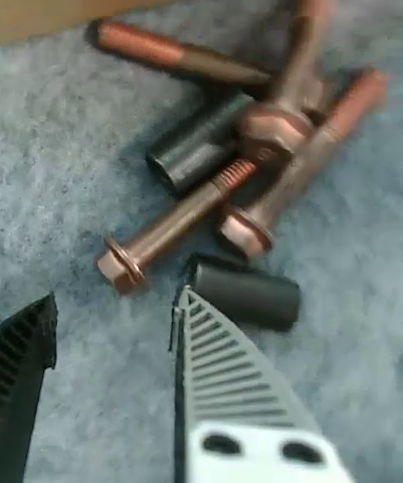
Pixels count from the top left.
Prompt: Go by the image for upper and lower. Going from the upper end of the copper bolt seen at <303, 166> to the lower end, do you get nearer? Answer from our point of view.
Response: yes

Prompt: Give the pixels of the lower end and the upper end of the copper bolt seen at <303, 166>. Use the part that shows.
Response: <235, 246> and <382, 72>

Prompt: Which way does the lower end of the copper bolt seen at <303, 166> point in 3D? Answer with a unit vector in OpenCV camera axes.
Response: x=-0.61, y=0.74, z=-0.29

